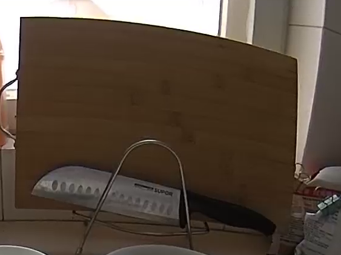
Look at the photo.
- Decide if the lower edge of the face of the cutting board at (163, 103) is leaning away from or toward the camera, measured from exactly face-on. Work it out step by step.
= Normal (right, down, forward): x=0.25, y=-0.13, z=-0.96
Result: Toward
